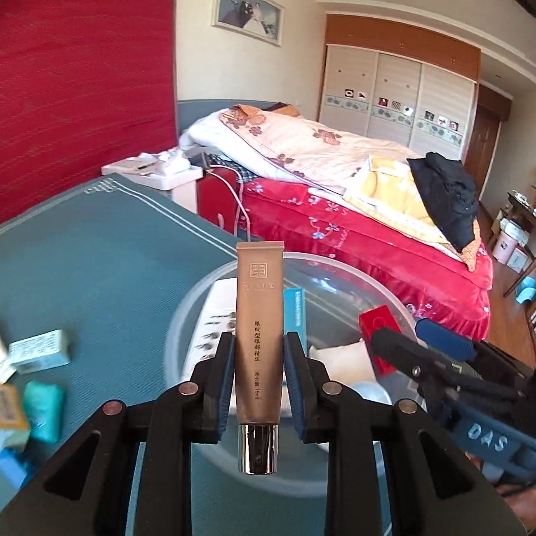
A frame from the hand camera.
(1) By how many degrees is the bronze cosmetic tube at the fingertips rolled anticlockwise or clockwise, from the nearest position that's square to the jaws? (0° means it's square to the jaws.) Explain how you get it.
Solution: Ends: upper (261, 241); lower (258, 474)
Axis, lower to upper (right, down, forward): x=0.00, y=-0.93, z=0.36
Fingers: x=-0.06, y=-0.24, z=0.97
Result: Clockwise by 1°.
